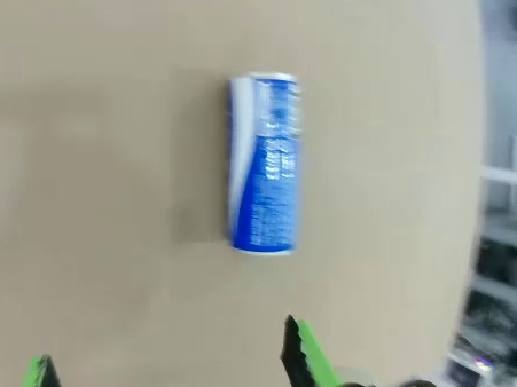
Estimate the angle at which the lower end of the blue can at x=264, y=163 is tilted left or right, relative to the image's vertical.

2 degrees left

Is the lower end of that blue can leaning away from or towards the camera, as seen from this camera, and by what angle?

6 degrees away

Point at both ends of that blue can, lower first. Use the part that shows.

x=259, y=253 and x=266, y=73

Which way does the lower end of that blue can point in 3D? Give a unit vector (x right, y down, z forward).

[-0.05, 0.98, 0.18]

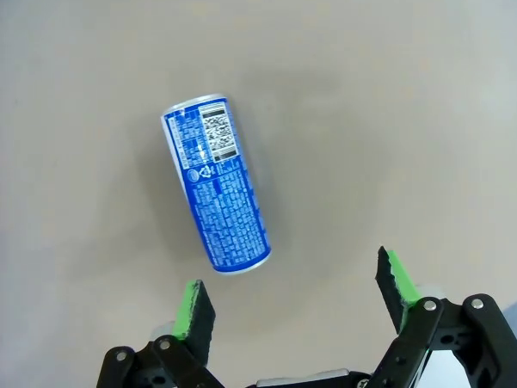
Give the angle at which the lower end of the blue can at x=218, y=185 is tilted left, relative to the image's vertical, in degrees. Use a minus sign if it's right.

-17

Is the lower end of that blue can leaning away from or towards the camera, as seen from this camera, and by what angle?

11 degrees away

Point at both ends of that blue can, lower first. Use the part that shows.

x=246, y=271 and x=193, y=98

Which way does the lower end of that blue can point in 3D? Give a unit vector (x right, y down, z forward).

[0.26, 0.94, 0.23]

